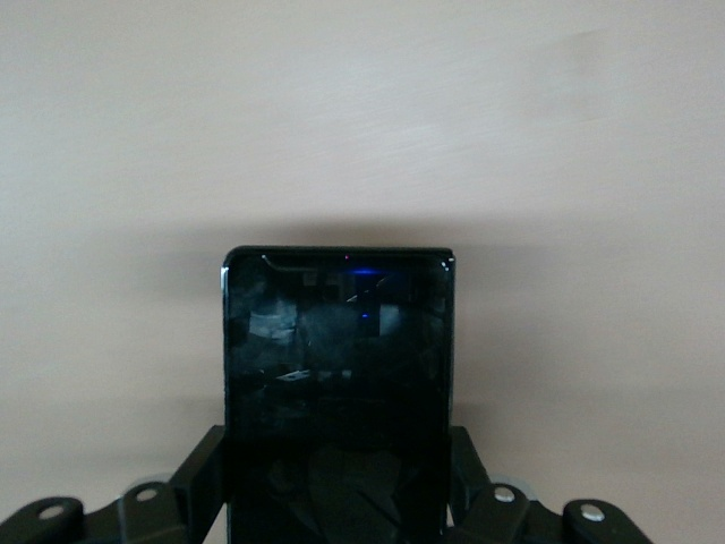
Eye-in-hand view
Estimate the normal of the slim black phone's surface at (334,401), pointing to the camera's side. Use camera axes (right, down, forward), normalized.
x=0.00, y=0.07, z=-1.00
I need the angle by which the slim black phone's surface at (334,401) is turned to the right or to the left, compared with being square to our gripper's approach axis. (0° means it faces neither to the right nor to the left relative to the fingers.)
Right by 1°.
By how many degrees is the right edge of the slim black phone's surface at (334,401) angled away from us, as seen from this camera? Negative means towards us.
-4
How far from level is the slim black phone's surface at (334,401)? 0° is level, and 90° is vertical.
8°.
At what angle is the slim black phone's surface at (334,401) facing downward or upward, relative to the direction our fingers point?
Up by 1°.
